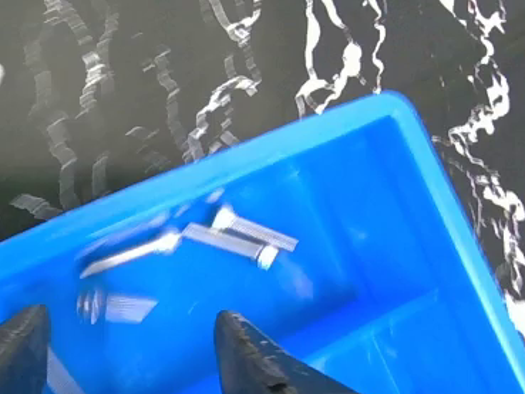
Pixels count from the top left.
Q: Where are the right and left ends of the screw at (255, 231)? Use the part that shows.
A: (296, 247) and (215, 215)
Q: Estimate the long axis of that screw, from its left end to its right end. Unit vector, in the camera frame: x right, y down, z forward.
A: (0.84, 0.36, 0.40)
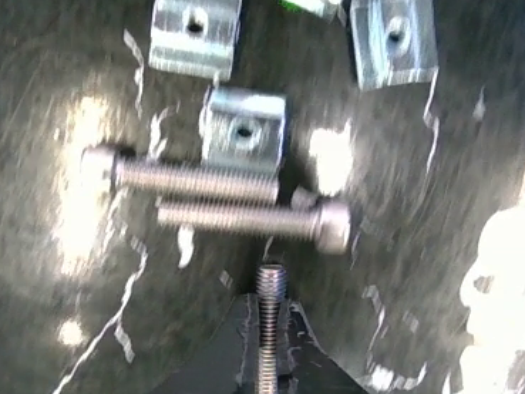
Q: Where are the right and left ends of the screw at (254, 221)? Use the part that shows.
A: (350, 229) and (158, 213)
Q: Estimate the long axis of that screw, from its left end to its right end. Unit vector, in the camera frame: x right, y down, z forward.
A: (1.00, 0.09, 0.02)
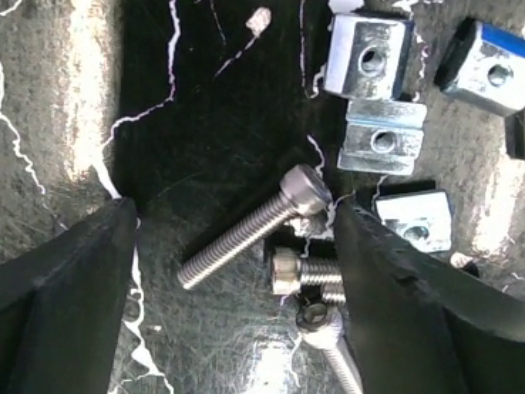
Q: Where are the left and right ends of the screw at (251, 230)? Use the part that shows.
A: (179, 282) and (320, 179)
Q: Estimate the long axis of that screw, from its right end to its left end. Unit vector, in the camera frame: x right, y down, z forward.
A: (-0.74, 0.56, 0.38)
